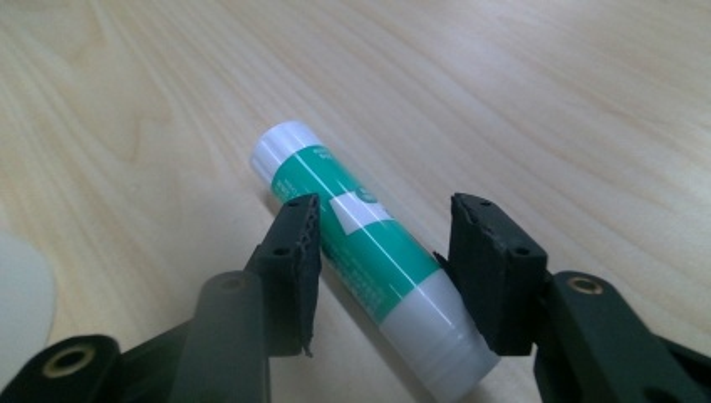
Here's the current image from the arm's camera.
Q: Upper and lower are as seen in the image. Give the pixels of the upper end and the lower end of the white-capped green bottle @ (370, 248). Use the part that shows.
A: (277, 124) and (473, 387)
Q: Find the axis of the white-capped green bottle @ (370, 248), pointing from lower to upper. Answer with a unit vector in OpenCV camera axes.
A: (-0.57, -0.74, 0.35)
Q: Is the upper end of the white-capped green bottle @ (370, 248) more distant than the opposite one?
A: yes
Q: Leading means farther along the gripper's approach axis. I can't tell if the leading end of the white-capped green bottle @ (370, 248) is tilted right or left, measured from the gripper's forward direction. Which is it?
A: left
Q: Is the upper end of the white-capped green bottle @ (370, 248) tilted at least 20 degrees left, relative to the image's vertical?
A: yes
